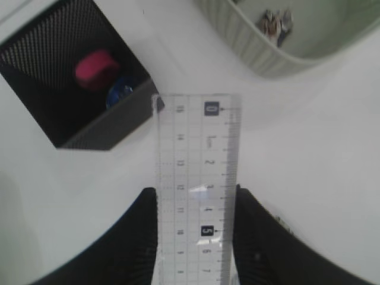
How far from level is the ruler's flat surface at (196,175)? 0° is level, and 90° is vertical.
20 deg
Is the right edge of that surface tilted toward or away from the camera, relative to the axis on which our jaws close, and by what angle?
5 deg away
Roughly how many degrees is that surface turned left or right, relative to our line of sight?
6 deg right
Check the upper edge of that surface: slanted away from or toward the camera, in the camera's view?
toward
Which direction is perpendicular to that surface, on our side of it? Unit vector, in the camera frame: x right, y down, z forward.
(0.08, 0.32, -0.94)
